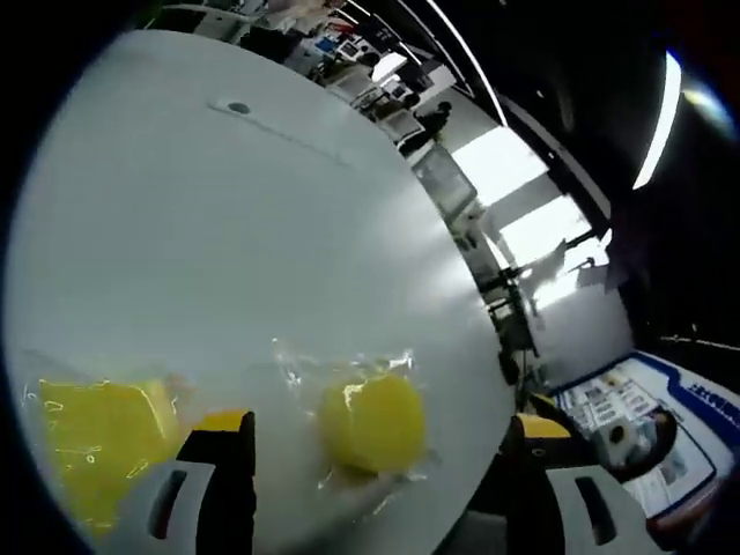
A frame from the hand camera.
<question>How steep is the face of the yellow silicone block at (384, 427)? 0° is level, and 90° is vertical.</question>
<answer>4 deg.</answer>
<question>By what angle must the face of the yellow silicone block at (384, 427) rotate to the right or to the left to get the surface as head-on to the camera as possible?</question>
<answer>Turn it left by 44 deg.</answer>
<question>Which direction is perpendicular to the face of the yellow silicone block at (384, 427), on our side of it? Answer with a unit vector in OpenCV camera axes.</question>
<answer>(0.66, -0.45, -0.60)</answer>
